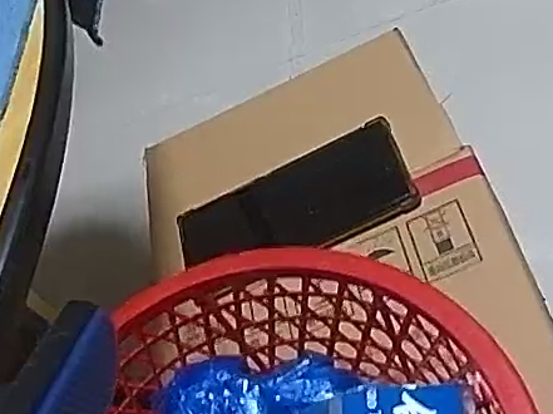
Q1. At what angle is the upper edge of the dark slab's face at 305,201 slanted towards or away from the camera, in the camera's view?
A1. 35 deg away from the camera

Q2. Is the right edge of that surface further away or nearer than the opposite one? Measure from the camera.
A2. Nearer

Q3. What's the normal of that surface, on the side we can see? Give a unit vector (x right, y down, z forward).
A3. [-0.44, -0.52, -0.73]

